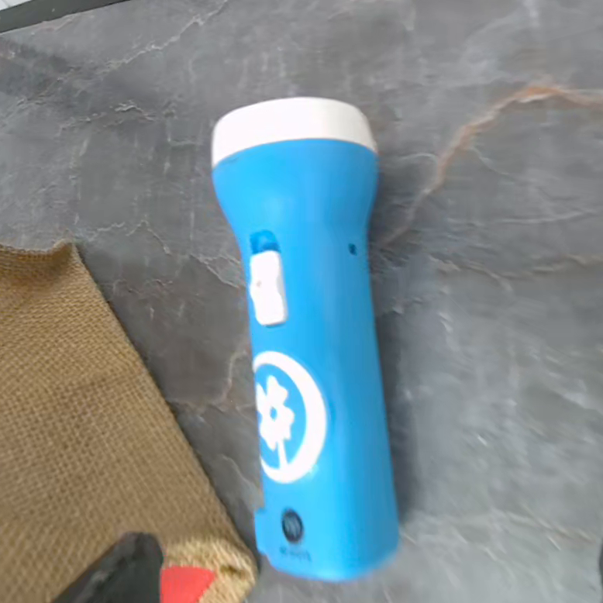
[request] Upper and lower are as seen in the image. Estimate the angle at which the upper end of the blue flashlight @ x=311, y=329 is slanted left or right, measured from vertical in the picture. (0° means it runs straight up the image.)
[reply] 5° left
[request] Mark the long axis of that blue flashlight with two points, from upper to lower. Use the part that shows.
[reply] x=291, y=98 and x=333, y=581
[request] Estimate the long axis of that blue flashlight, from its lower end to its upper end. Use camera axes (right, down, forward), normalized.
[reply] (-0.10, -0.99, 0.03)
